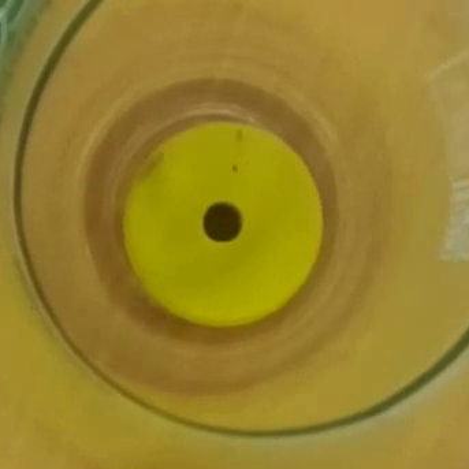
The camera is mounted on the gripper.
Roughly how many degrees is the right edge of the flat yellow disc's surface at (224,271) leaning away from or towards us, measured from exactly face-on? 7° away.
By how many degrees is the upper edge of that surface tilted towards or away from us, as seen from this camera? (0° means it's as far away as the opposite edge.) 0°.
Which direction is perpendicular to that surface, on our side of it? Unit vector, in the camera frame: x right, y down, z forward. x=0.13, y=-0.04, z=-0.99
